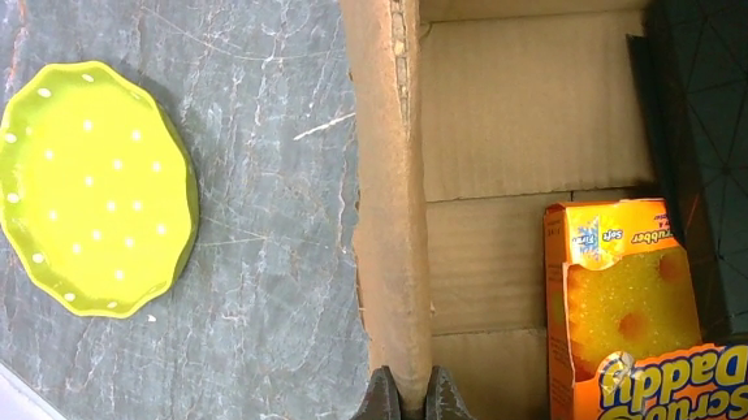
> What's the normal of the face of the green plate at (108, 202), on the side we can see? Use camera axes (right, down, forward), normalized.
x=-0.36, y=0.01, z=-0.93
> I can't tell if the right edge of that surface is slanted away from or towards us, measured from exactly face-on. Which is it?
Towards us.
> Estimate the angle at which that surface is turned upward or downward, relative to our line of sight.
3 degrees downward.
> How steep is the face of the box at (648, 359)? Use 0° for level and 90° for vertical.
15 degrees.
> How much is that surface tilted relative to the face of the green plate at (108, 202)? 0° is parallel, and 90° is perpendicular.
14 degrees.
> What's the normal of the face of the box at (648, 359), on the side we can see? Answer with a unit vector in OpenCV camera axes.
x=-0.14, y=-0.10, z=-0.98
